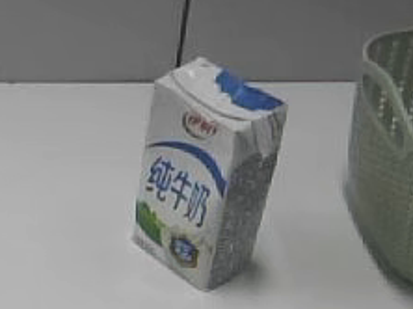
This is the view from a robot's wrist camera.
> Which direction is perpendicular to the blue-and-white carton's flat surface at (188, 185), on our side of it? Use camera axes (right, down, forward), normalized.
(-0.71, 0.23, -0.66)
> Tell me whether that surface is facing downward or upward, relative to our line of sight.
Down.
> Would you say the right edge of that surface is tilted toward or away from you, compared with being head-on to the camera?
Toward.
